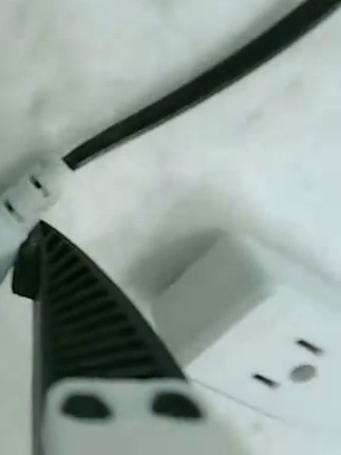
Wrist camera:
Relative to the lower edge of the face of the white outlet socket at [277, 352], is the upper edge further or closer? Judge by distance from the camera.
Closer
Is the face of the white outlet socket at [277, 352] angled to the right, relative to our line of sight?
Yes
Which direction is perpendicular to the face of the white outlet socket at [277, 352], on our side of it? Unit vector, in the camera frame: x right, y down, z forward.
(0.32, 0.54, -0.78)
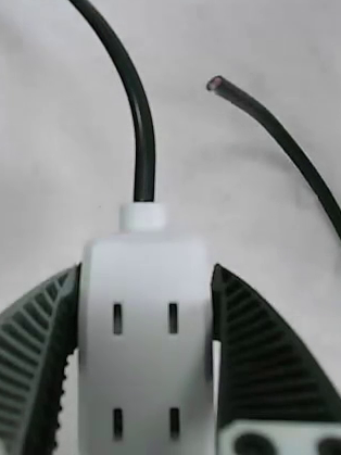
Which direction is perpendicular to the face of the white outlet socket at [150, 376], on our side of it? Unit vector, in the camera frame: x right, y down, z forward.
(-0.02, -0.12, -0.99)
